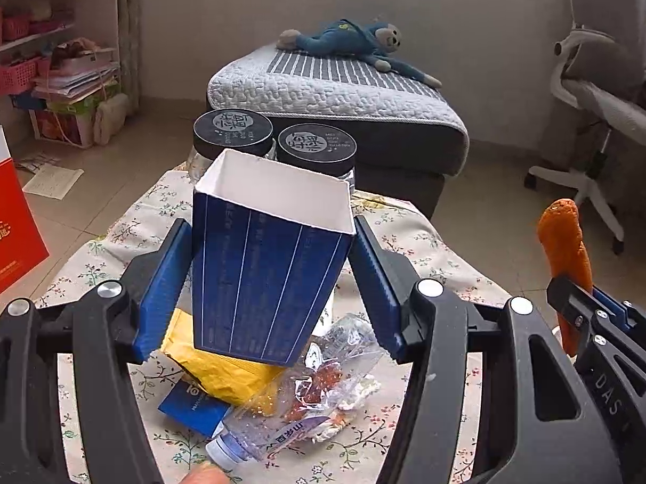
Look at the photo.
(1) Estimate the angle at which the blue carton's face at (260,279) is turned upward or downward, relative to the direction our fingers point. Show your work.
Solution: Normal (right, down, forward): (0.06, 0.67, -0.74)
Fingers: (-0.16, -0.53, 0.83)
Result: 10 deg down
